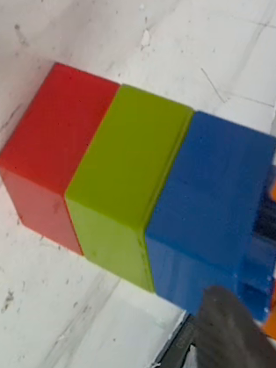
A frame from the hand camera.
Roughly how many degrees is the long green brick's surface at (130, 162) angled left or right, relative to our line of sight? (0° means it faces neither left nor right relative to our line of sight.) 4° left
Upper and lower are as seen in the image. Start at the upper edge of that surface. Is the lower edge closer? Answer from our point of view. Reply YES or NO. YES
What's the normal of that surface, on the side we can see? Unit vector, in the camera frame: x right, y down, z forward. [-0.06, -0.44, -0.89]
